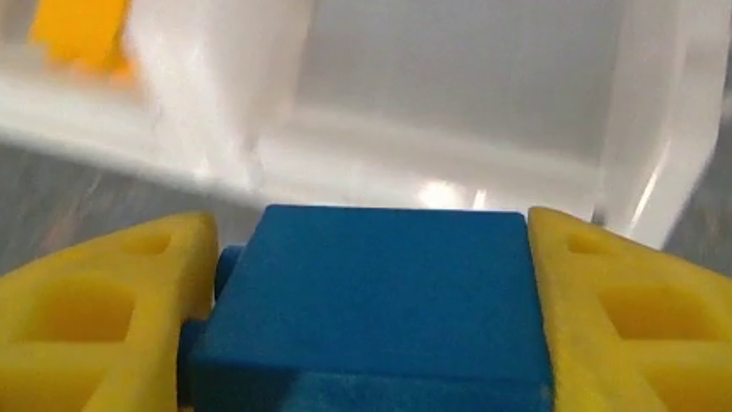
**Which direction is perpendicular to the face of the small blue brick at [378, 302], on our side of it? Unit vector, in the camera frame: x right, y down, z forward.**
[-0.01, -0.83, -0.55]

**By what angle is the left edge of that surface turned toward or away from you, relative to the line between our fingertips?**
1° away from me

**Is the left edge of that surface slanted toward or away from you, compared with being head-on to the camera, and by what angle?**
1° away from me

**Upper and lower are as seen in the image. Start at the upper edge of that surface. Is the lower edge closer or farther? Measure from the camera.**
Closer

